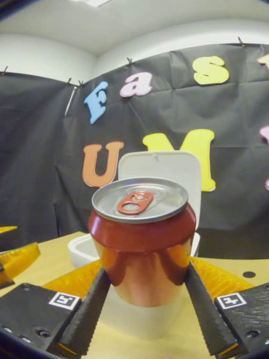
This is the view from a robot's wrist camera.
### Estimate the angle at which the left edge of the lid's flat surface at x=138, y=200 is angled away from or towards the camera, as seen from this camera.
6 degrees away from the camera

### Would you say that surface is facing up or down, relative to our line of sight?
Up

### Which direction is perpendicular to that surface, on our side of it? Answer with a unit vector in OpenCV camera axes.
(-0.07, -0.90, -0.42)

